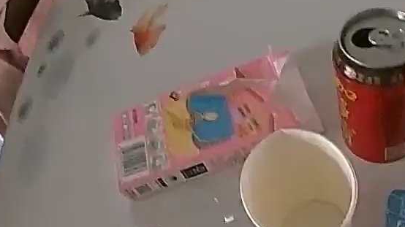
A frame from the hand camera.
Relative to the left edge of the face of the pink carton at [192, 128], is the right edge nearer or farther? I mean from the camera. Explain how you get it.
Normal (right, down, forward): (-0.29, -0.62, -0.73)
Result: Nearer.

